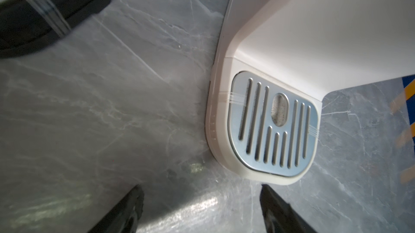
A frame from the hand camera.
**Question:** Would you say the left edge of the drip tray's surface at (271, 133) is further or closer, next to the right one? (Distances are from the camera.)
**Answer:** closer

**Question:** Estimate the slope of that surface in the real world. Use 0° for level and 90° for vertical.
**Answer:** 2 degrees

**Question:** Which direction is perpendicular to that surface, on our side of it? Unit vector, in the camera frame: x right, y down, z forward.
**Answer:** (0.42, -0.03, -0.91)

